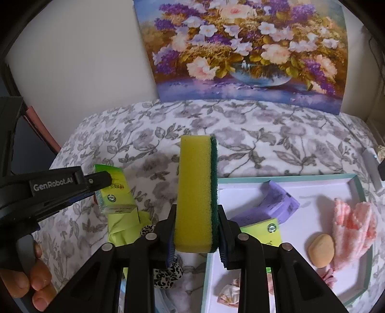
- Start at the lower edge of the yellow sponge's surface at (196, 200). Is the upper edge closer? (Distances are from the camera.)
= no
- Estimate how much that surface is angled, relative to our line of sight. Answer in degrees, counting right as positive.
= -1
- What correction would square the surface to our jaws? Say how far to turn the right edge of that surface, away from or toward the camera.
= turn it away from the camera by 2°
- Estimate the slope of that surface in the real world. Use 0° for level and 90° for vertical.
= 17°
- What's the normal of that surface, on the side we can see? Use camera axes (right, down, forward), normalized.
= (-0.05, -0.42, -0.90)
